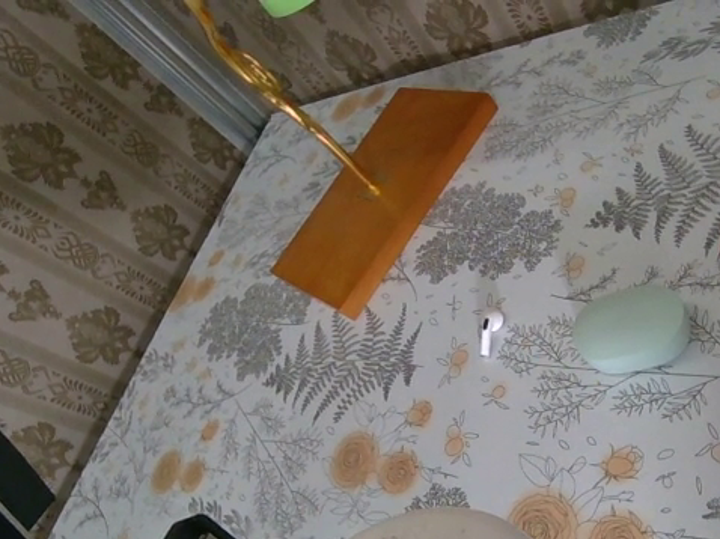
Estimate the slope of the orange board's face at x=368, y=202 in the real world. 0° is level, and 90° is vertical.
1°.
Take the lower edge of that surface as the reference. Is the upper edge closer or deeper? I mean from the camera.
Deeper.
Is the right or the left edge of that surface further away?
Left.
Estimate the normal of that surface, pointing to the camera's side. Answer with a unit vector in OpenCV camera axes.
[-0.62, -0.53, -0.58]
